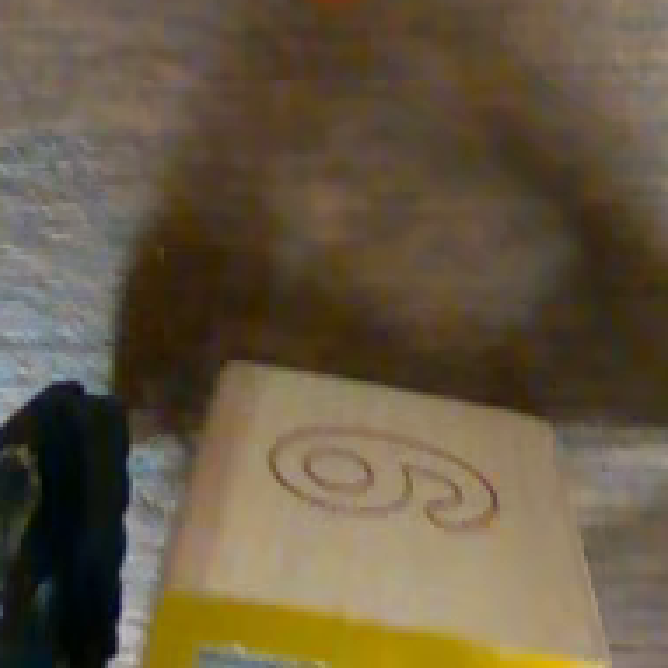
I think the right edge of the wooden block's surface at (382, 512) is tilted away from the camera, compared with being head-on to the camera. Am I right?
Yes

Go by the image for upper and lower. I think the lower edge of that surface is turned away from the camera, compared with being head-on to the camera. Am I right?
No

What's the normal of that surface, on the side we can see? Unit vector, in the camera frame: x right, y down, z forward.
(0.17, -0.87, -0.47)

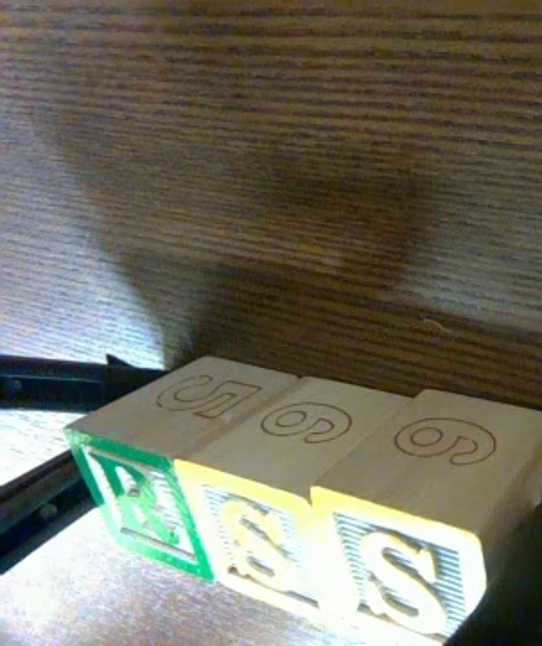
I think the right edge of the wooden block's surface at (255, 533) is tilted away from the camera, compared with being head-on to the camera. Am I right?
No

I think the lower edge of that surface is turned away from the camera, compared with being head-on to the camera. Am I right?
Yes

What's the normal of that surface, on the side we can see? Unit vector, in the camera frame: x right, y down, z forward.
(-0.70, 0.40, -0.59)

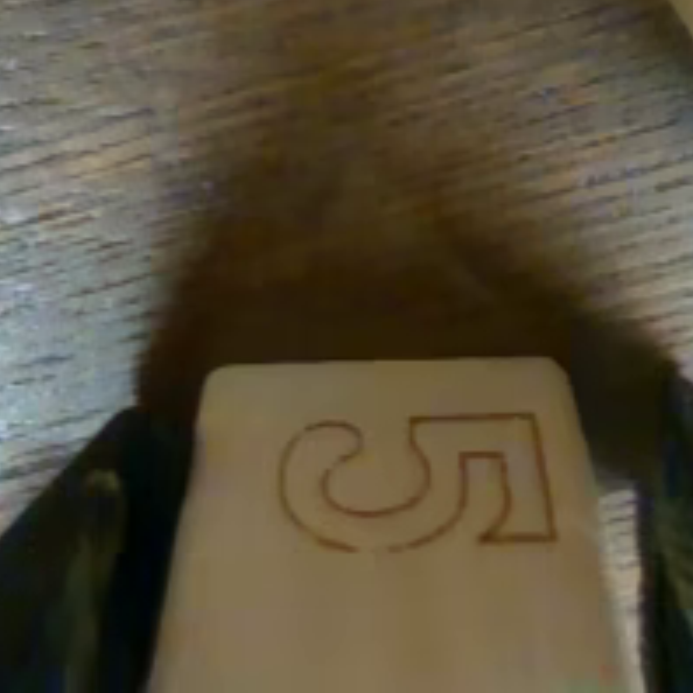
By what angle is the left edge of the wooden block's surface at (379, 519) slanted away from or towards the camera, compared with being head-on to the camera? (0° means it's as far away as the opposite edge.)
2° away from the camera

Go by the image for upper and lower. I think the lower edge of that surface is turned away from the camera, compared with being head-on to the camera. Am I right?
No

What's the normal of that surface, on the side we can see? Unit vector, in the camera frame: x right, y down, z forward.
(-0.04, -0.73, -0.68)

